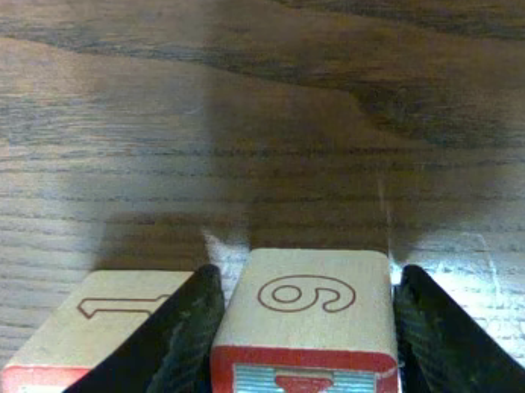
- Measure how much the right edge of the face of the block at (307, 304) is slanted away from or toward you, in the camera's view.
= 5 deg toward.
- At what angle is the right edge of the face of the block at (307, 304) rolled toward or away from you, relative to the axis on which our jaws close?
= 4 deg toward.
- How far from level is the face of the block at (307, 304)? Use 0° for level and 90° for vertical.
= 90 deg.
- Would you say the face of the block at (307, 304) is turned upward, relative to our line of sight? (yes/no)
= Yes.
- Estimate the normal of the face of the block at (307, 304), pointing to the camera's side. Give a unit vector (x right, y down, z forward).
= [-0.08, -0.92, -0.39]
